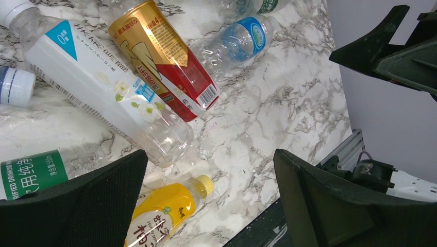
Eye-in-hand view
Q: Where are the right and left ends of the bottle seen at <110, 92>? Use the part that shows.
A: <182, 154> and <3, 0>
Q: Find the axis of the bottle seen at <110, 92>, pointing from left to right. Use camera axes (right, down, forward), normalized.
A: (0.63, 0.66, 0.41)
